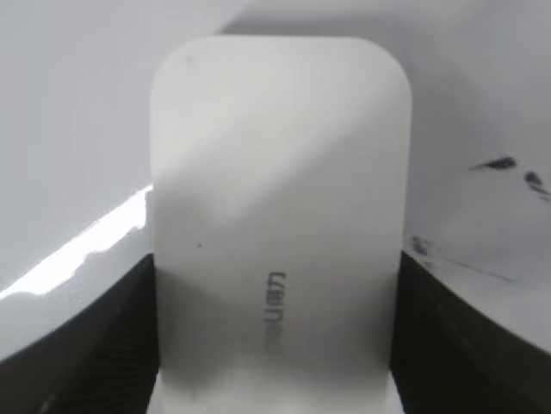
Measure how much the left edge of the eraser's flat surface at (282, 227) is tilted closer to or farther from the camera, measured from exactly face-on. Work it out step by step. Normal (right, down, forward): (-0.02, 0.16, -0.99)
Result: 0 degrees
